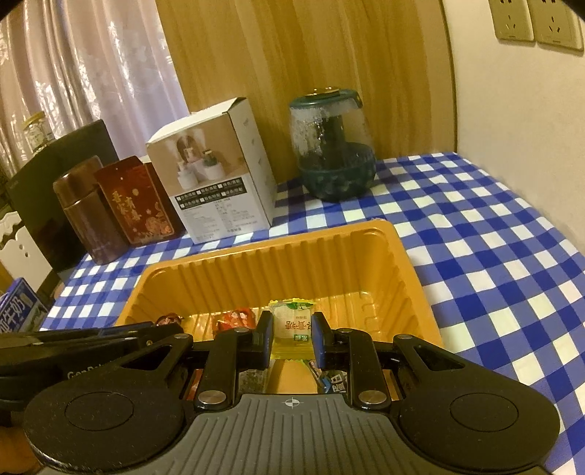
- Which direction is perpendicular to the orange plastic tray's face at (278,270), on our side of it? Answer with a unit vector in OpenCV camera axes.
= [-0.09, 0.36, -0.93]
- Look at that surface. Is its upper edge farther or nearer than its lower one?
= Nearer
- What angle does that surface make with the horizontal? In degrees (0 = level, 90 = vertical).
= 75 deg
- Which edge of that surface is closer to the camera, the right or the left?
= Right
